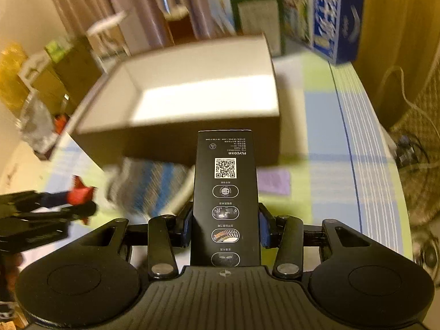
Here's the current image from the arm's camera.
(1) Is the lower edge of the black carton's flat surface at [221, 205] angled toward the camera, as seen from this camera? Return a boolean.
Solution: True
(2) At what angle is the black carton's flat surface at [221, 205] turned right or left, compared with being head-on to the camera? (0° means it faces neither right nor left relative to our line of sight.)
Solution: 5 degrees left
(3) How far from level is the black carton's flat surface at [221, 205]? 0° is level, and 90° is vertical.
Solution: 6 degrees
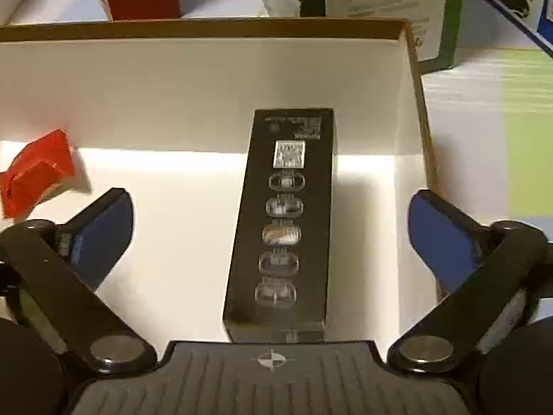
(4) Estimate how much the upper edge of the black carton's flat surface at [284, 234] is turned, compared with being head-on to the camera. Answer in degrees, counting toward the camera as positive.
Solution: -30
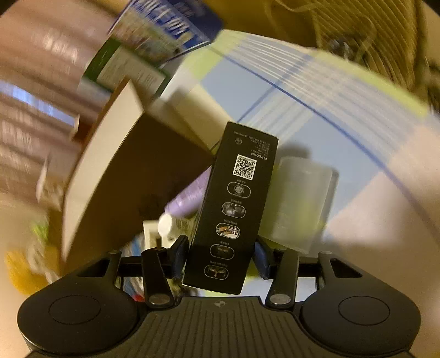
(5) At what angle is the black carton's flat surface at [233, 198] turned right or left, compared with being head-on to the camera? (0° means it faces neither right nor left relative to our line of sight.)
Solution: 8 degrees right
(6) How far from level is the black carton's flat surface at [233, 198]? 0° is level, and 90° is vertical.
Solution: 42 degrees
